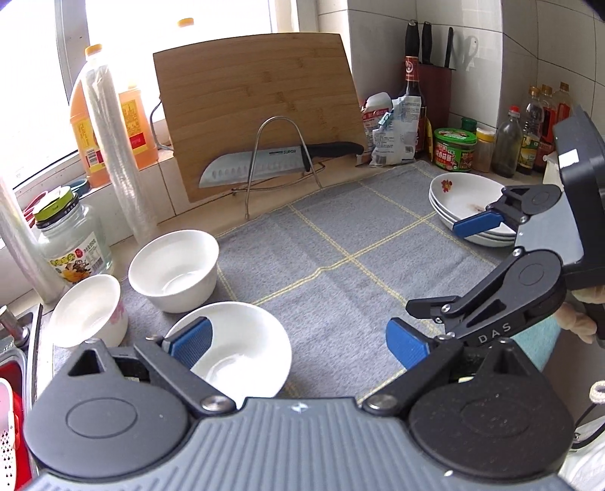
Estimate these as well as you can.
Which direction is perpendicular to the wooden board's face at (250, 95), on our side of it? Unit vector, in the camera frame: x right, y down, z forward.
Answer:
[0.48, 0.21, -0.85]
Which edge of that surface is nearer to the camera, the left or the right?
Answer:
Left
